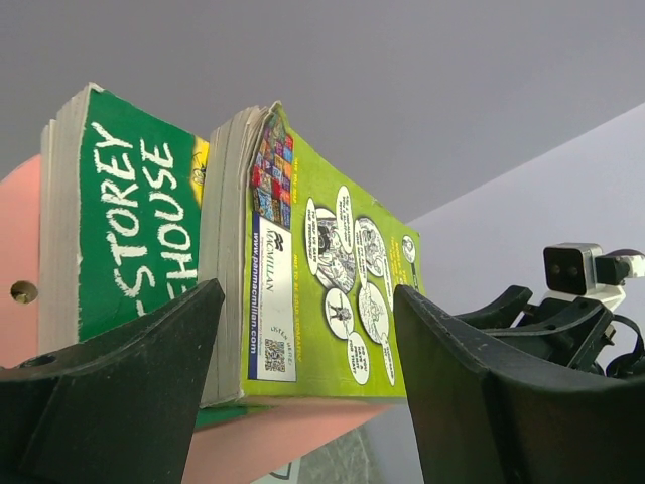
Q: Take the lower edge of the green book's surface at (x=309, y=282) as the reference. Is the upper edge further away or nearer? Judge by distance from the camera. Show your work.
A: Normal (right, down, forward): [0.83, -0.26, -0.49]
Result: Further away.
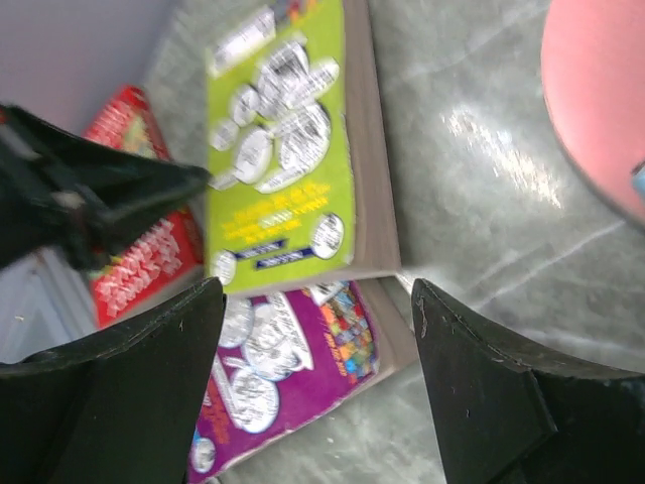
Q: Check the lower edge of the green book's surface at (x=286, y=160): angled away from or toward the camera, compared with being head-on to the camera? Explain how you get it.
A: Normal (right, down, forward): [-0.63, -0.13, -0.76]
Result: Toward the camera.
